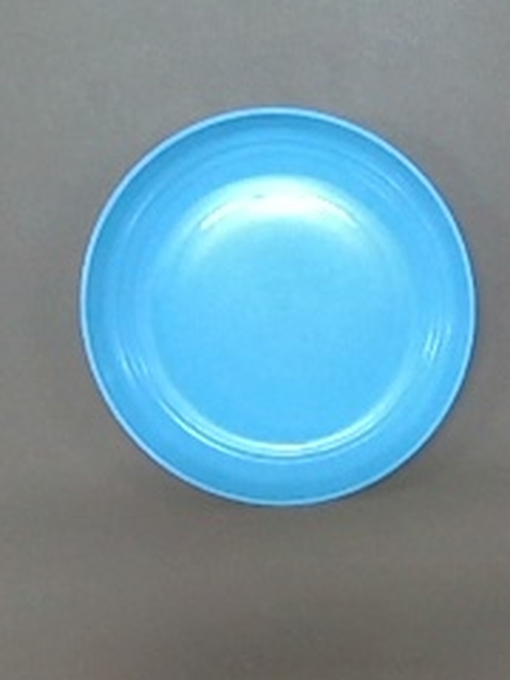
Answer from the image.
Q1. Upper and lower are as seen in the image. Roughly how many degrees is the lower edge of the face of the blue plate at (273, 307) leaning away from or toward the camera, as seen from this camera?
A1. 4 degrees away

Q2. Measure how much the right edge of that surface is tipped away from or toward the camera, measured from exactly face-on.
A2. 4 degrees toward

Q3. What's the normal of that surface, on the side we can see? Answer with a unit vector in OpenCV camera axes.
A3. [-0.09, 0.09, -0.99]

